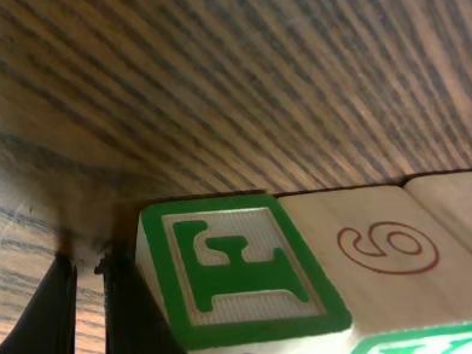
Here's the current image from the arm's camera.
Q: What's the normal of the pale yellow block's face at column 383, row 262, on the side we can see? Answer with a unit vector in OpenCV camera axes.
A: x=0.22, y=-0.68, z=-0.70
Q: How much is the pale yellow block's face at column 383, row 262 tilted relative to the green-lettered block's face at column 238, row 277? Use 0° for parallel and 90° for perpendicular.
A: 4 degrees
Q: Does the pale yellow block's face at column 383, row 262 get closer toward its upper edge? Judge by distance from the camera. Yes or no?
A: no
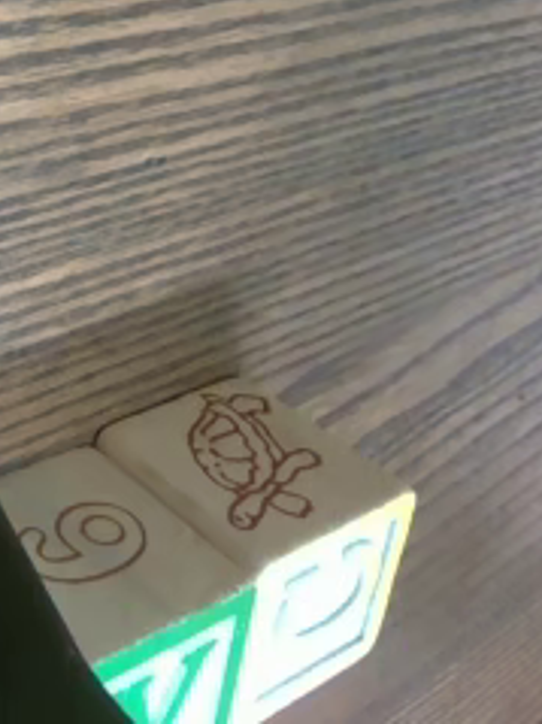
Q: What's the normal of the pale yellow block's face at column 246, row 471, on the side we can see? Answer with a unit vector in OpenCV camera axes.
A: x=0.16, y=-0.84, z=-0.52
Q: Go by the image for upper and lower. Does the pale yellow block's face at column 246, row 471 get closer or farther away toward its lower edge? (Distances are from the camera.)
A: closer
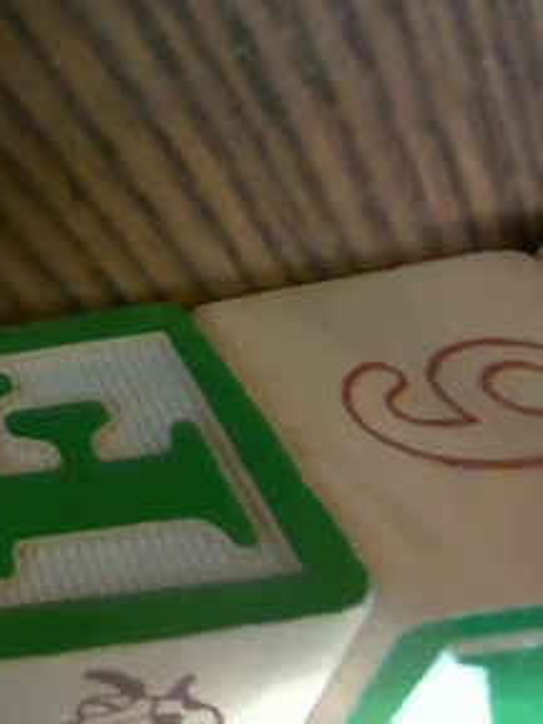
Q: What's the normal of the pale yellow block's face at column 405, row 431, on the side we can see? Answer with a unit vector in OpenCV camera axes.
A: x=0.28, y=-0.61, z=-0.74
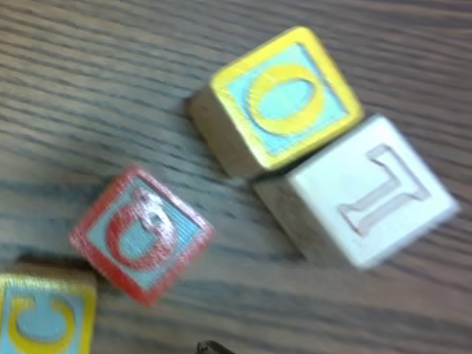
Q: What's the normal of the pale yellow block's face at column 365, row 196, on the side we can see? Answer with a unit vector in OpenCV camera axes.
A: x=0.25, y=-0.05, z=-0.97
